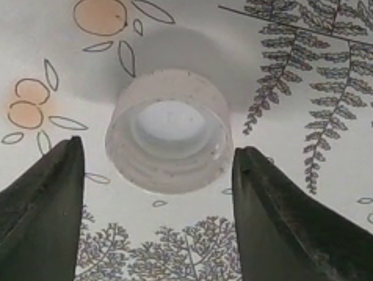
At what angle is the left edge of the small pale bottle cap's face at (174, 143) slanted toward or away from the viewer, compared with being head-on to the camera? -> toward by 8°
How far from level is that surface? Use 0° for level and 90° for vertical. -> 31°
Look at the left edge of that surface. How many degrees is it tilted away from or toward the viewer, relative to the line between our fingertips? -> toward by 7°
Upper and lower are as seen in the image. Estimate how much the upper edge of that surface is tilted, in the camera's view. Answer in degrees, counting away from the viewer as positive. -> -8
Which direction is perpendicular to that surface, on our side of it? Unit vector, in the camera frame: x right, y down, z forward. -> (0.15, 0.13, -0.98)
